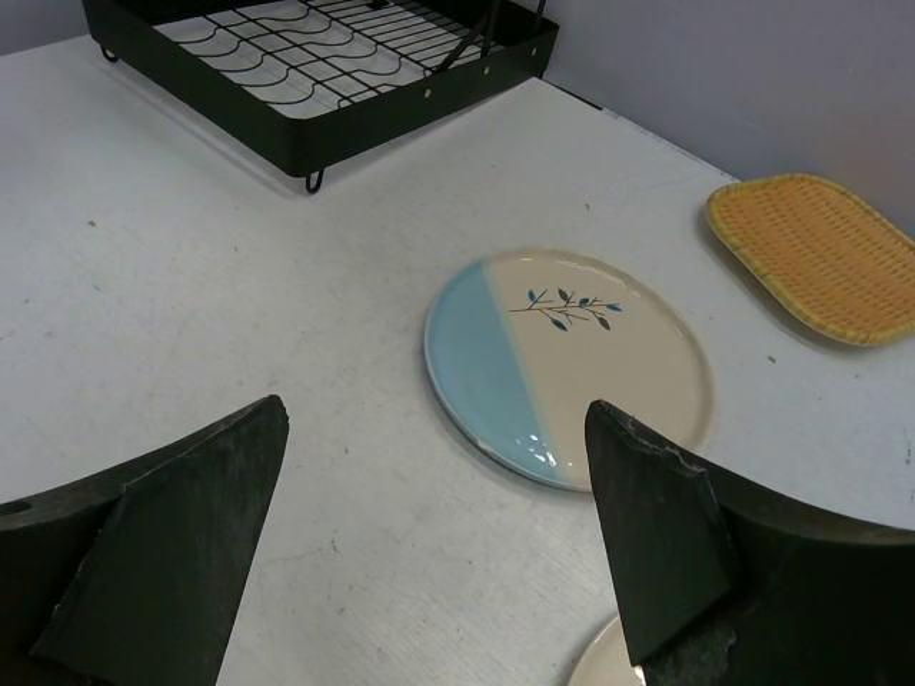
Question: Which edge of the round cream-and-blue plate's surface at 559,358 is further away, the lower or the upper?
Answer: Upper

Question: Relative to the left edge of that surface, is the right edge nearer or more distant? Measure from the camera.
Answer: More distant

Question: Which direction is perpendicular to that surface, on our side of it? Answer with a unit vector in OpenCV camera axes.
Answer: (0.16, -0.61, -0.78)

